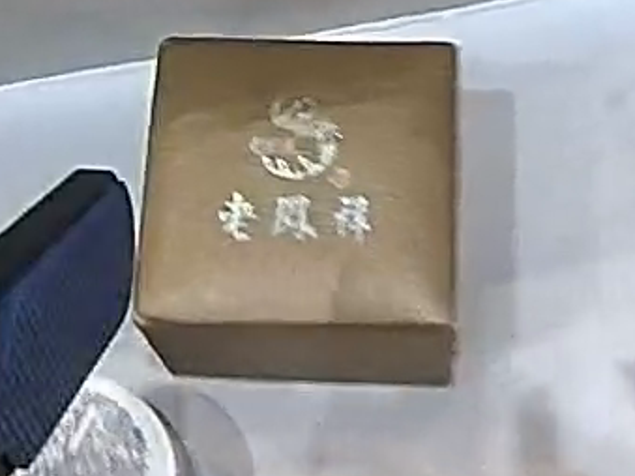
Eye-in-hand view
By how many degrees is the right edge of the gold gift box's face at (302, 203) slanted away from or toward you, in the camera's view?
3° toward
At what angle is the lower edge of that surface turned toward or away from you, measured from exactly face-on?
21° toward
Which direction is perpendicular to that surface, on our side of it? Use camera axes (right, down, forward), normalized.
(-0.05, -0.34, -0.94)
